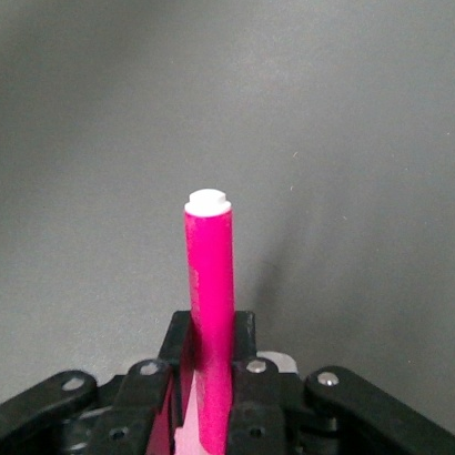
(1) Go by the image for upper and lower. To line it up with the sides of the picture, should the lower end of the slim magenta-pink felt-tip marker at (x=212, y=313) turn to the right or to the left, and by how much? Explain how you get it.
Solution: Ends: lower (x=217, y=454); upper (x=208, y=190)
Result: turn it left by 2°
